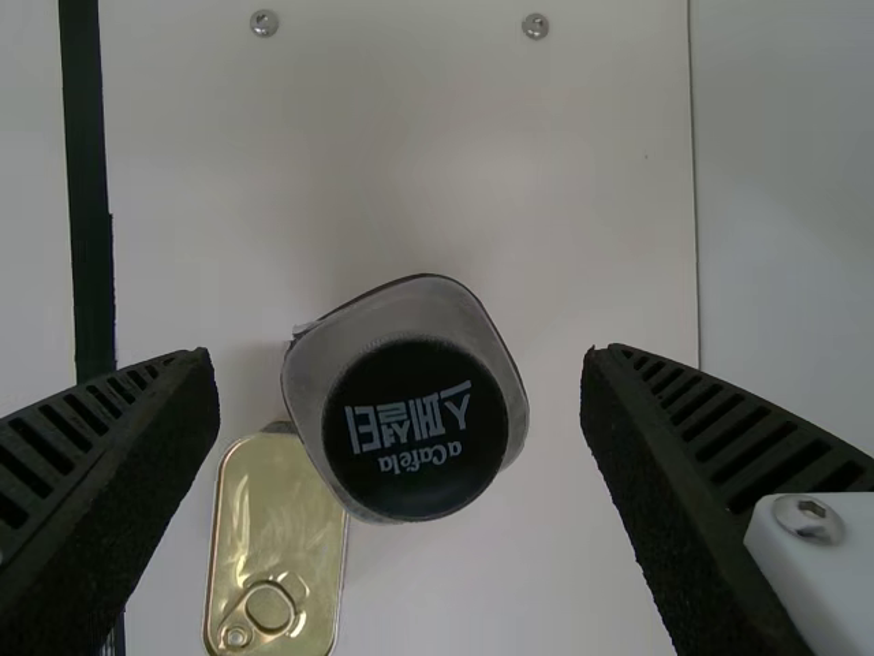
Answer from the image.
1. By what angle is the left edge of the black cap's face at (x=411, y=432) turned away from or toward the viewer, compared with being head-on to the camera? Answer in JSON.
{"direction": "toward", "degrees": 1}
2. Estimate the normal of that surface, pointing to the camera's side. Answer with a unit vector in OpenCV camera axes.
x=0.07, y=-0.01, z=-1.00
